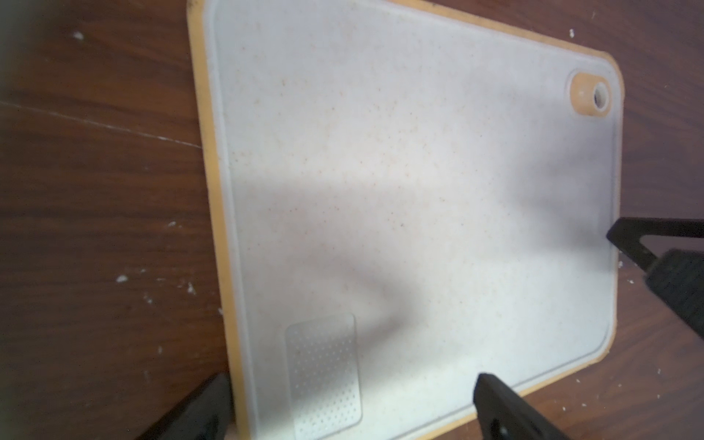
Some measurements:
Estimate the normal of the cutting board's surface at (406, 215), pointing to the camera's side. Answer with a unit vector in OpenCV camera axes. [0.35, 0.02, -0.94]
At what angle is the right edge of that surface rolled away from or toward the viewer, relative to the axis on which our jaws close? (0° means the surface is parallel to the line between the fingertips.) Away by 20 deg
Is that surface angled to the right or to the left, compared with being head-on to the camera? Right
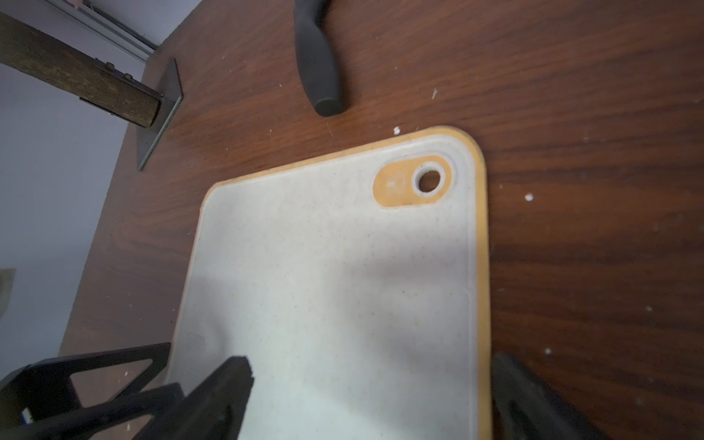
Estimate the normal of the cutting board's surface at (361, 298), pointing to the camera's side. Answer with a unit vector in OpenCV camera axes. [-0.55, -0.23, -0.80]
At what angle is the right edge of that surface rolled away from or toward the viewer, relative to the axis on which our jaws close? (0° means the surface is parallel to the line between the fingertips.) Toward by 32 deg
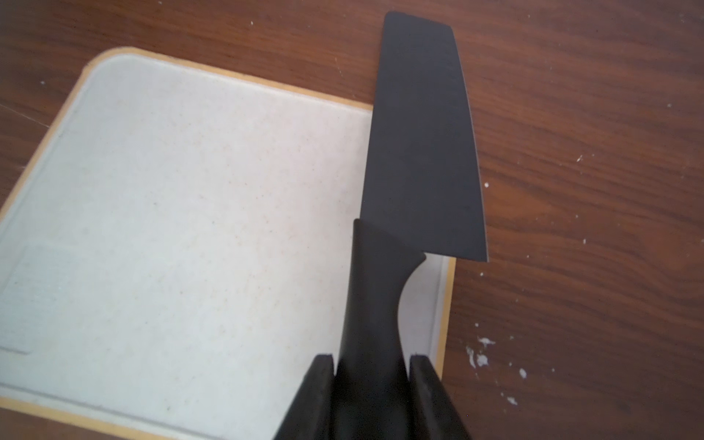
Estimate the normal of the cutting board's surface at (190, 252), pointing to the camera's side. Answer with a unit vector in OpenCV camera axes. [0.02, -0.27, -0.96]
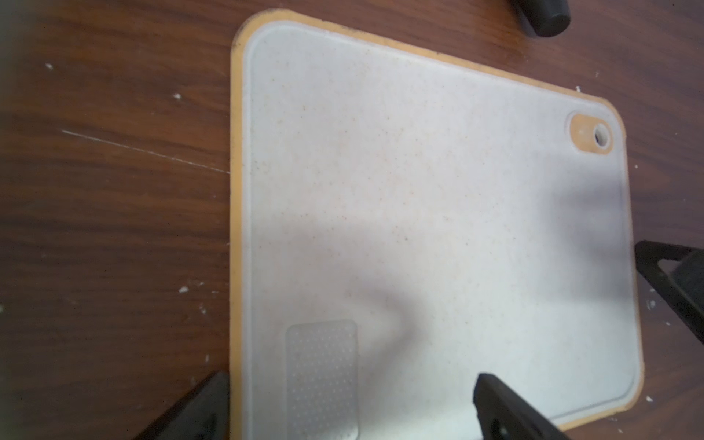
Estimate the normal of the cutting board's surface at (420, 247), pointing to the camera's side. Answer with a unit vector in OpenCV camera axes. [0.29, -0.11, -0.95]
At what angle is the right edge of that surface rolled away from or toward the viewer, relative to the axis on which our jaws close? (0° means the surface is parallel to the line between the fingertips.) Away by 17 deg
